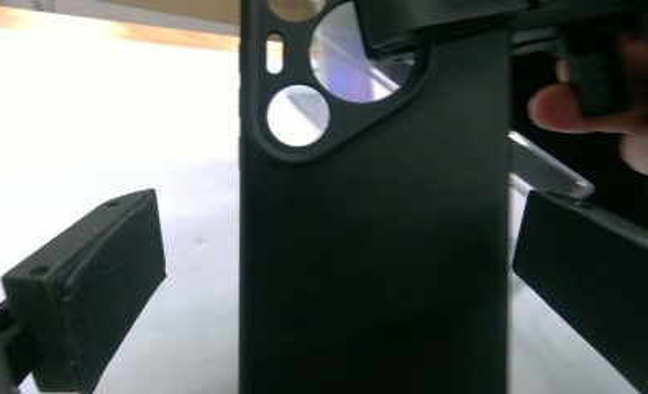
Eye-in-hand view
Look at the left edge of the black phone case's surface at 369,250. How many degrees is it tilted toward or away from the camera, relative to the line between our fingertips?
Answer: 0°
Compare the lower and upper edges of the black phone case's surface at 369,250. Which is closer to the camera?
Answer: Upper
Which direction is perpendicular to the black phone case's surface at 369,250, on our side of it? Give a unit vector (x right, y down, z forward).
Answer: (0.07, 0.09, -0.99)
